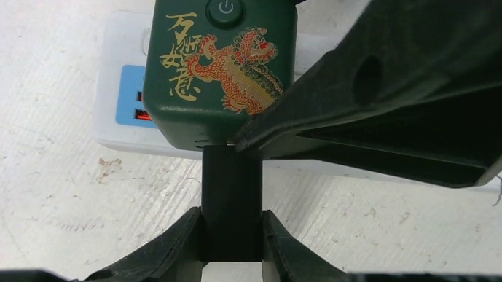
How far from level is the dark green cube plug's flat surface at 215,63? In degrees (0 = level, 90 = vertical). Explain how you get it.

Normal (right, down, forward): [0.05, -0.21, -0.98]
Up: [0.05, -0.03, -1.00]
Result: 10 degrees.

